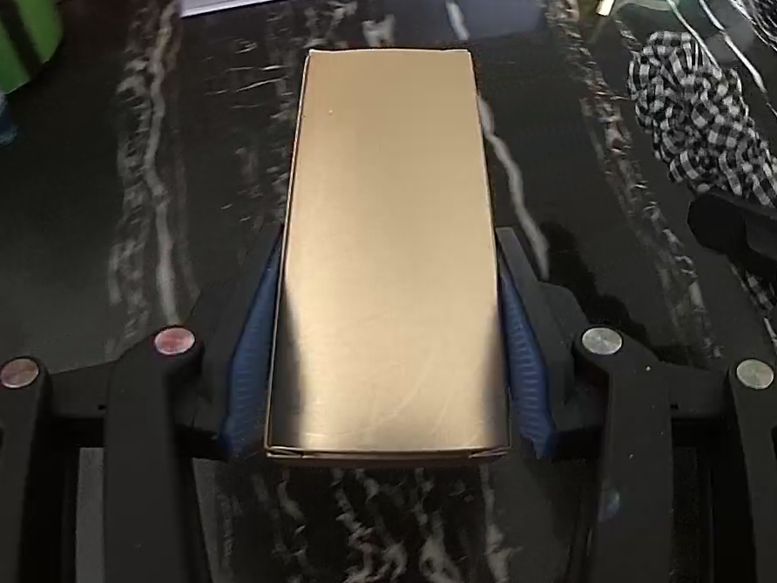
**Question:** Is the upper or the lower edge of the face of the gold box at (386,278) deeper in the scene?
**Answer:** upper

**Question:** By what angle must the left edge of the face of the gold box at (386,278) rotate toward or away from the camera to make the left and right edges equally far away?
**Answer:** 0°

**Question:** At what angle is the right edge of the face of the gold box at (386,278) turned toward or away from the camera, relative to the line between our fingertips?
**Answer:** toward by 1°

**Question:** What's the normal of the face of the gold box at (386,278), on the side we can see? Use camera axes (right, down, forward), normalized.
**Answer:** [0.00, -0.34, -0.94]

